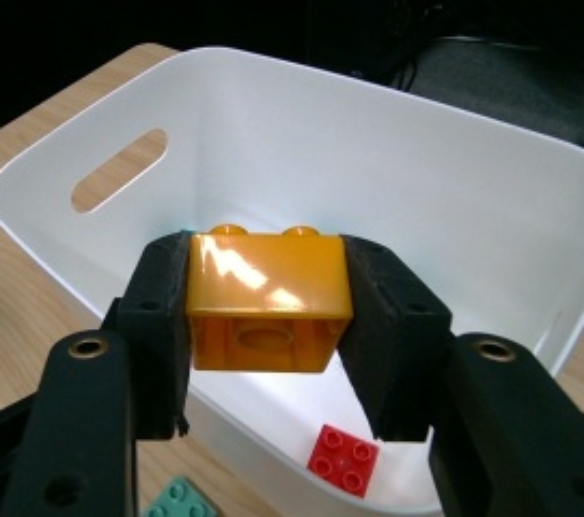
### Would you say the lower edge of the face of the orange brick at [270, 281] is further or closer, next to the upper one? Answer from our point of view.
Closer.

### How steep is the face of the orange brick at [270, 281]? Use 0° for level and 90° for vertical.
11 deg.

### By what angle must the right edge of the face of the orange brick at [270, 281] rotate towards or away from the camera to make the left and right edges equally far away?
Turn it 5 deg towards the camera.

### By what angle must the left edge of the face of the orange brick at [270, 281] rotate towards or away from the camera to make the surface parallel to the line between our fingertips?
0 deg.

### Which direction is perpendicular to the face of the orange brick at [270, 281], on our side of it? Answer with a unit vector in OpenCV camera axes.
[0.12, -0.56, -0.82]

